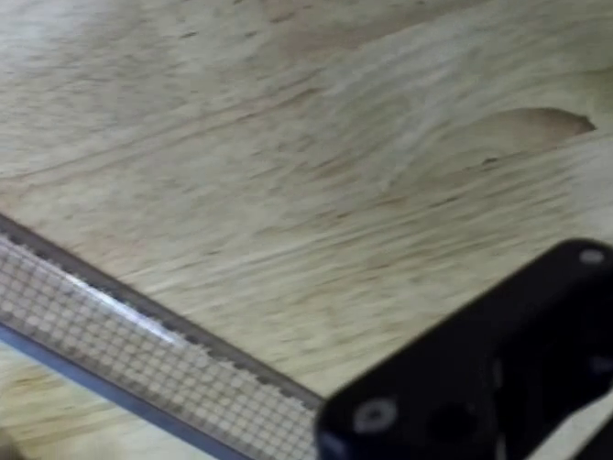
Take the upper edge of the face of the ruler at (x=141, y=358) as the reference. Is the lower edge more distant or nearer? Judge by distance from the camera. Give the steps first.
Normal (right, down, forward): x=-0.37, y=0.41, z=-0.84
Result: more distant
